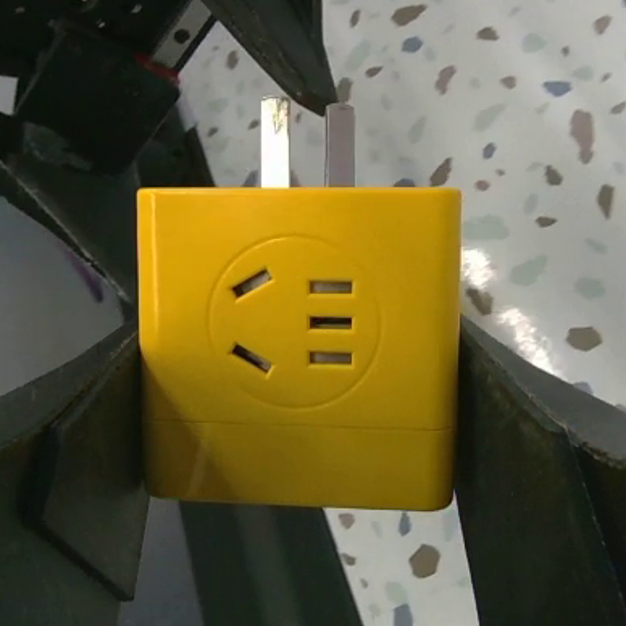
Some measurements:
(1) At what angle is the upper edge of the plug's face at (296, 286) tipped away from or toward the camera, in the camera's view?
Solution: 8° toward
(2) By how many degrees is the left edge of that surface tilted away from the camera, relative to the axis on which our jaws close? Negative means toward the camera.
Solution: 4
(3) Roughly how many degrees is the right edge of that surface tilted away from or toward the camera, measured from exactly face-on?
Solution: 5° toward
